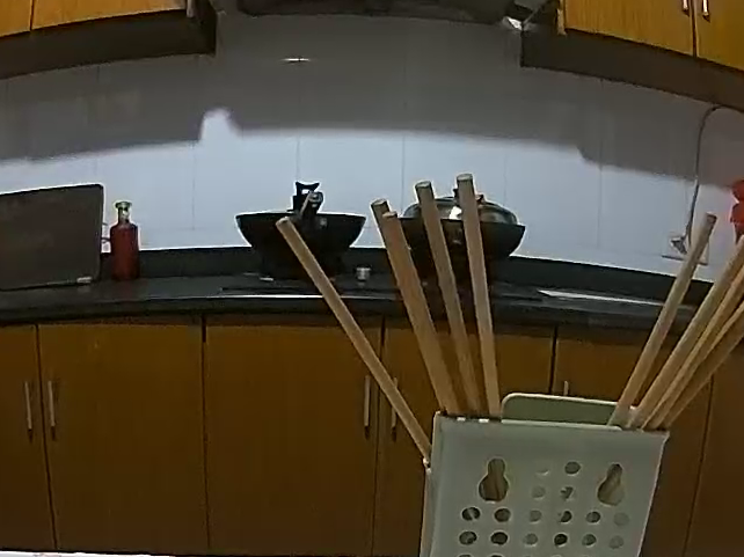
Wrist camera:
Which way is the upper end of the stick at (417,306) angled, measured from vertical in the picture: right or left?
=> left
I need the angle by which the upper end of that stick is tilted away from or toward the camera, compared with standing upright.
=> toward by 23 deg
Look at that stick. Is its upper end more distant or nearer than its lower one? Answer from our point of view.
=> nearer
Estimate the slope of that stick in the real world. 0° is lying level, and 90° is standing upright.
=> 60 deg
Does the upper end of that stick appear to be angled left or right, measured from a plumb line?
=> left
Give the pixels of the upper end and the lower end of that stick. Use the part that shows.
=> (380,199) and (451,415)
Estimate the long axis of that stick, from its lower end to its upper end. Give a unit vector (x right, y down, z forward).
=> [-0.31, -0.87, -0.38]
